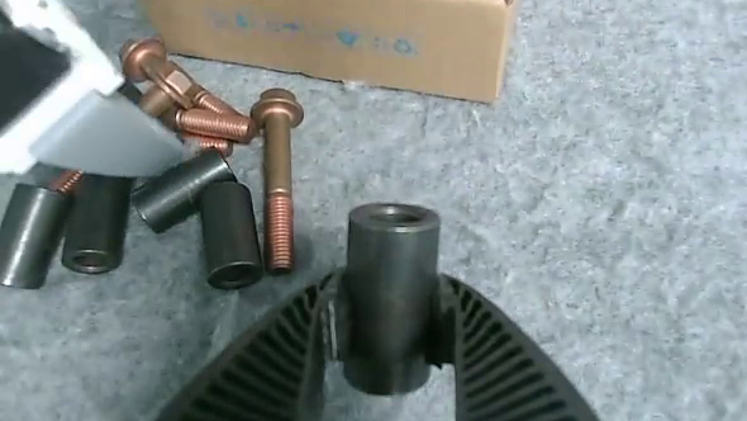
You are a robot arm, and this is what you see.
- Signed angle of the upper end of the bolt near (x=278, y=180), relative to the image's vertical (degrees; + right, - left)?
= -2
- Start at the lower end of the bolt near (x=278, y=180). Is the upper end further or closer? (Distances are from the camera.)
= further
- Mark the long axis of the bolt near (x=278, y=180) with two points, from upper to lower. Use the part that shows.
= (x=275, y=89) and (x=281, y=272)
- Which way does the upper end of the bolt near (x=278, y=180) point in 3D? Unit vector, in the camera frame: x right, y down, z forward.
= [-0.11, -0.89, 0.45]
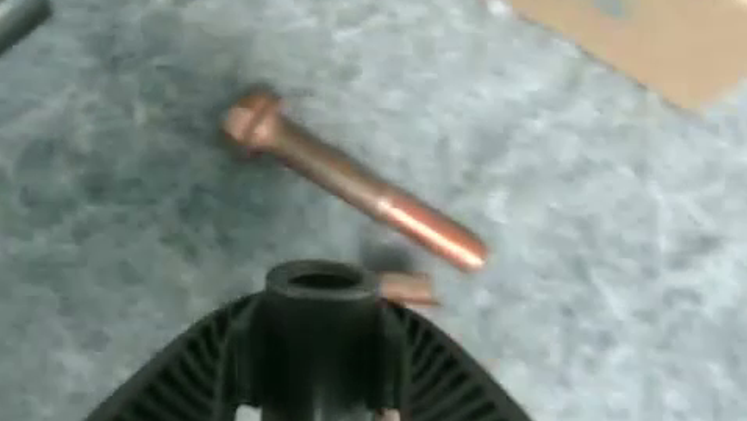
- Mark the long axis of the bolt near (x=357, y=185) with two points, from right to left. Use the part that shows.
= (x=485, y=262) and (x=229, y=109)
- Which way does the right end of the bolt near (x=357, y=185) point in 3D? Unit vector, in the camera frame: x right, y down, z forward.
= [0.86, 0.51, 0.02]
